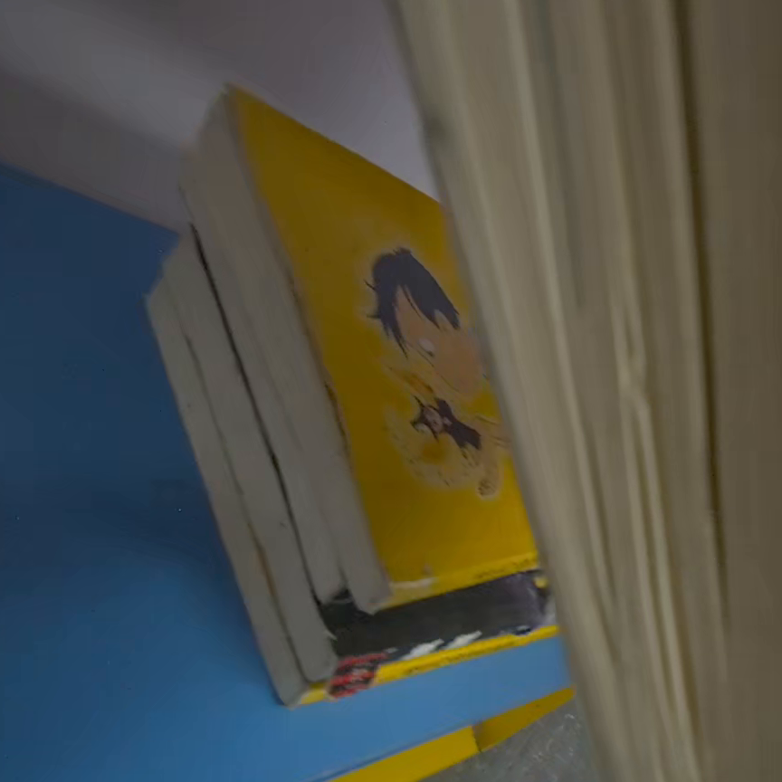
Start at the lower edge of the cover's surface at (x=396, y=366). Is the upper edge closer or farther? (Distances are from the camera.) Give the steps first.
Normal (right, down, forward): [0.65, -0.43, -0.63]
Result: farther
